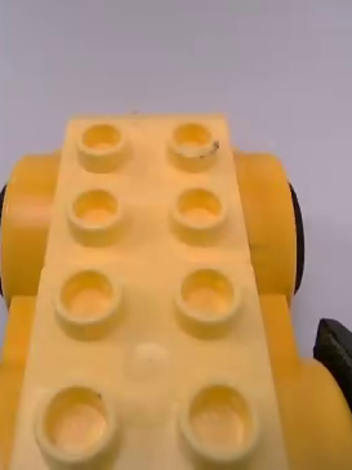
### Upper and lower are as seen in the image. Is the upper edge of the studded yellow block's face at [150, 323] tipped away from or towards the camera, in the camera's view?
Away

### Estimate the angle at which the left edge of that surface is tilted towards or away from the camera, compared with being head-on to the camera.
0°

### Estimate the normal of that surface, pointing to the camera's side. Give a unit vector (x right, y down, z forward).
[0.04, -0.58, -0.81]

